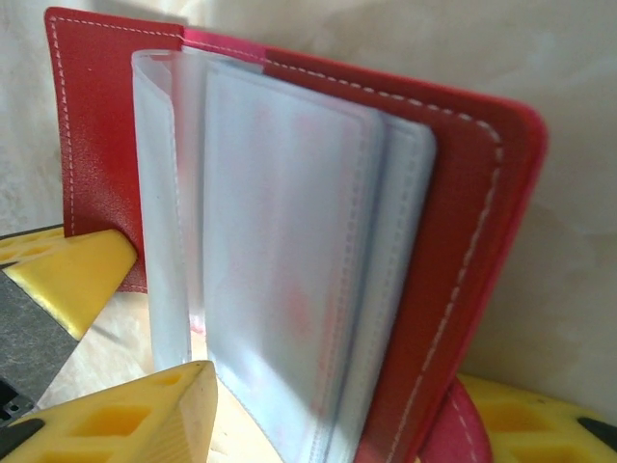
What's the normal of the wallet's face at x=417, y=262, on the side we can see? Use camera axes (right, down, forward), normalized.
[-0.66, 0.25, -0.71]
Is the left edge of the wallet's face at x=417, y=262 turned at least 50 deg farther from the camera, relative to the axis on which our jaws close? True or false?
False.
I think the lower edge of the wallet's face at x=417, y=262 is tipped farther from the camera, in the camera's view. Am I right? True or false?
True.
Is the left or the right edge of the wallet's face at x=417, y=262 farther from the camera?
Left.
